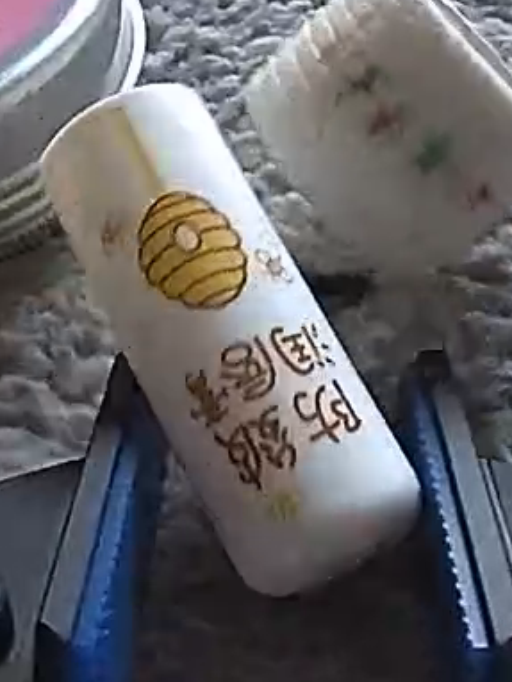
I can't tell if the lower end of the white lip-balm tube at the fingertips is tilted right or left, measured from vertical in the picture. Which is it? Right
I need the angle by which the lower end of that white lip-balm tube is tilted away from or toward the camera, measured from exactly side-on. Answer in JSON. {"direction": "toward", "degrees": 19}
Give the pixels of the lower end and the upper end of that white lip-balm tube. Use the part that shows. (350, 571) and (102, 101)
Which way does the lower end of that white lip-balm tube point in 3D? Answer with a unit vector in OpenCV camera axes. x=0.45, y=0.84, z=-0.30
